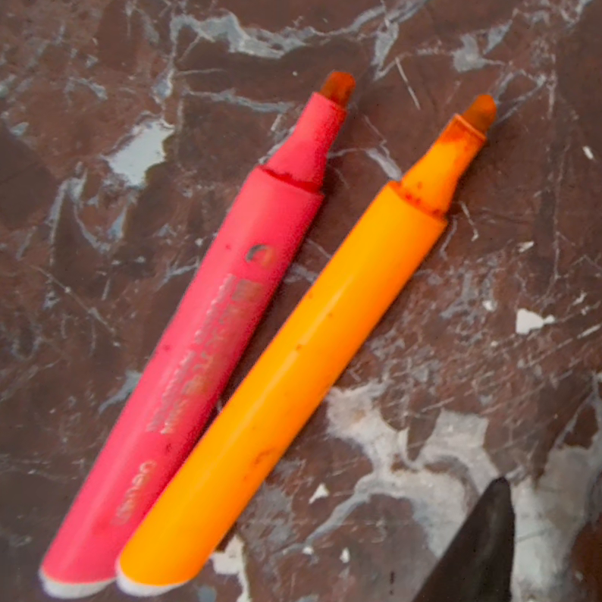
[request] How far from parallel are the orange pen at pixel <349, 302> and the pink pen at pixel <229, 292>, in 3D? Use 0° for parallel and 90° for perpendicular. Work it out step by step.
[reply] Ends: lower <140, 597>; upper <493, 100>
Axis, upper to lower (right, down, forward): (-0.48, 0.76, 0.44)
Other ends: upper <346, 72>; lower <68, 598>
Other axis, lower to upper: (0.39, -0.86, -0.33)
Result: 10°.
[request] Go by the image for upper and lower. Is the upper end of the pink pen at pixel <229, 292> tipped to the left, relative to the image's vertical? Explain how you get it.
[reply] Ends: upper <346, 72>; lower <68, 598>
Result: No.
